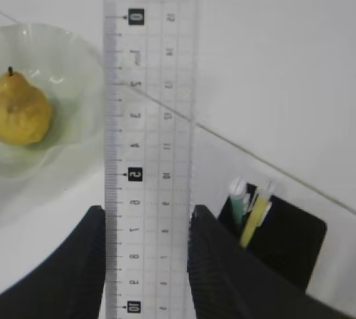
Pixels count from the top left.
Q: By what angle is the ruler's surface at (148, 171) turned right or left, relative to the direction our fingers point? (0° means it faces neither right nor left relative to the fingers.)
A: 4 degrees right
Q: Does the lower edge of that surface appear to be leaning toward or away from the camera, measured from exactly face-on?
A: away from the camera
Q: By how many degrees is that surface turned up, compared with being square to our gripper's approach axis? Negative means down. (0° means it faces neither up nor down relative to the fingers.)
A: 15
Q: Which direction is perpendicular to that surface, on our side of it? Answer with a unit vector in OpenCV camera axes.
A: (0.18, 0.20, -0.96)
